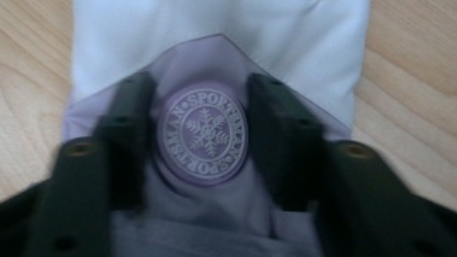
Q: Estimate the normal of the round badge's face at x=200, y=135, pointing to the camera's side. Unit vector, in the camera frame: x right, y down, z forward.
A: [0.29, -0.10, -0.95]
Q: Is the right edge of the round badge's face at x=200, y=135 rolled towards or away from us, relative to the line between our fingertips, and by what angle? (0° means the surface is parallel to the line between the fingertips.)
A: 6° away
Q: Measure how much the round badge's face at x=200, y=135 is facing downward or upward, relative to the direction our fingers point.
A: 32° up
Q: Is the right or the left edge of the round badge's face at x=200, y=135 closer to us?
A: Left
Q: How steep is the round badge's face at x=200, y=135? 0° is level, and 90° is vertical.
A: 8°
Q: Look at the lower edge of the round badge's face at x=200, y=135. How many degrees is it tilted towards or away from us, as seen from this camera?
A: 5° towards
